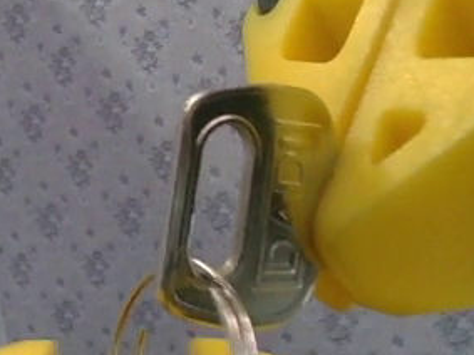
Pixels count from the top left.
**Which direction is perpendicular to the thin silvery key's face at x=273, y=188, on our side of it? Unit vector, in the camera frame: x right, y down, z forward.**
(0.53, 0.16, -0.83)

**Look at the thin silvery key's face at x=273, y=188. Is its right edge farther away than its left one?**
yes

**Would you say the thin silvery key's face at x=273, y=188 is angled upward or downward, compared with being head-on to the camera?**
down

